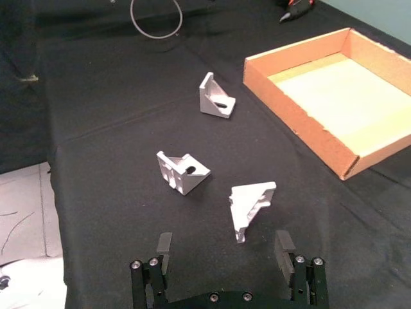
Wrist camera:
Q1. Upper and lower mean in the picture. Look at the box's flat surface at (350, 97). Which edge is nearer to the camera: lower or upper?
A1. the lower edge

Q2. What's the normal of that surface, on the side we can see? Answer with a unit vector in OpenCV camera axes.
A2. (0.01, -0.62, -0.78)

